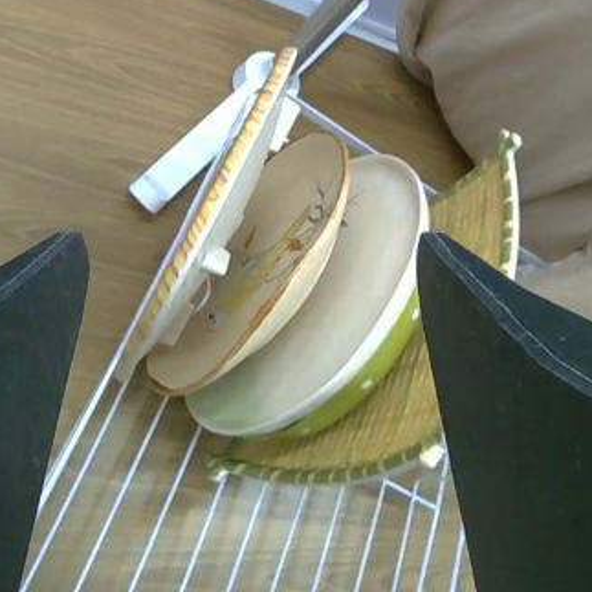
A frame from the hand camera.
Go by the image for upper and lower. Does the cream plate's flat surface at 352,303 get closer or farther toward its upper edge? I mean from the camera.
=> Farther
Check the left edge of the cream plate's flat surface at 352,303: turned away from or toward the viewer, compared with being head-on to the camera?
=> Away from the viewer
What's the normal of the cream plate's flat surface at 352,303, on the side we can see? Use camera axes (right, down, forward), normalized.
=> (-0.63, -0.55, -0.55)
